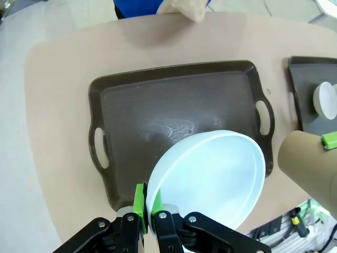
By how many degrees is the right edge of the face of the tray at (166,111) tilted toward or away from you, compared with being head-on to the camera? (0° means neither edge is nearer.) Away by 8 degrees.
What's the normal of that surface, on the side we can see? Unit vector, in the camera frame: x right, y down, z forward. (0.14, -0.04, -0.99)
